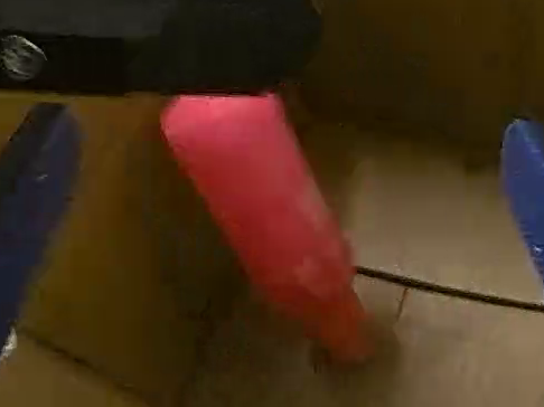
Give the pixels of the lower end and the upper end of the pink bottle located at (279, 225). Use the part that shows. (358, 363) and (205, 83)
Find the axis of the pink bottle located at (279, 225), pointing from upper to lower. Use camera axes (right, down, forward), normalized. (0.38, 0.73, 0.57)
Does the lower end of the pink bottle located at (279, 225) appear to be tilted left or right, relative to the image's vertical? Right
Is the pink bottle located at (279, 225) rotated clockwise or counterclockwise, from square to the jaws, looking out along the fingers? Counterclockwise
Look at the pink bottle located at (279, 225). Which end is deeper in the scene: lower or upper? Lower
